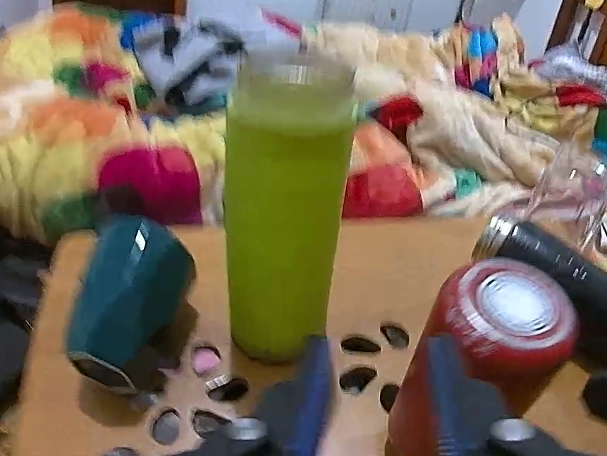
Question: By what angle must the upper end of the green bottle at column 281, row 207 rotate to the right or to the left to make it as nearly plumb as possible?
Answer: turn it right by 1 degree

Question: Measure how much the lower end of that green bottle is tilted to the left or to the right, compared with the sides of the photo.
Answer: left by 3 degrees

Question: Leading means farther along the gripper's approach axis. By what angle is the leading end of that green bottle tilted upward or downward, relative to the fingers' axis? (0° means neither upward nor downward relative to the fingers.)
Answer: down by 69 degrees

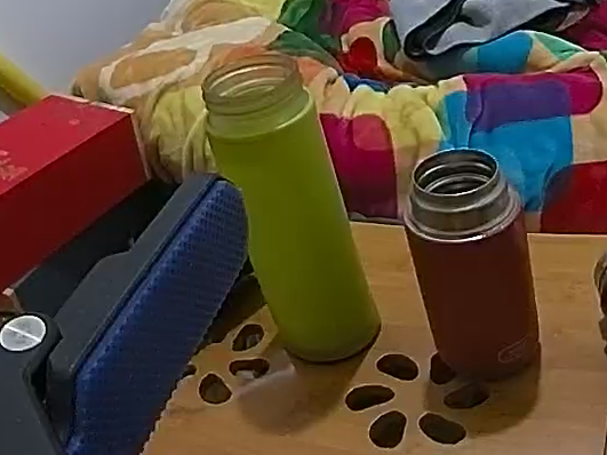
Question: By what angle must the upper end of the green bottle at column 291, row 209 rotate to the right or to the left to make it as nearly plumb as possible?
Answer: turn it right by 1 degree

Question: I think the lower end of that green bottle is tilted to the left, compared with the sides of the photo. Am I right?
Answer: nope

